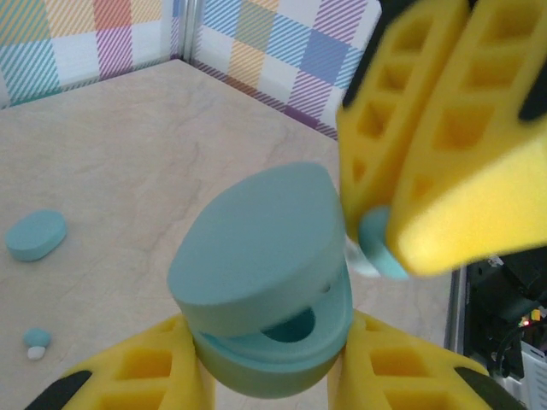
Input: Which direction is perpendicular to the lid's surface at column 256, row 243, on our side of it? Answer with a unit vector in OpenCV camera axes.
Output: [-0.33, -0.75, -0.57]
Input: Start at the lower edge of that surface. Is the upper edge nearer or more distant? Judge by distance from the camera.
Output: more distant
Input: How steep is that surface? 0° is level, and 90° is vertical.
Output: 35°
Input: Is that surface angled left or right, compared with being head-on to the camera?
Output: left
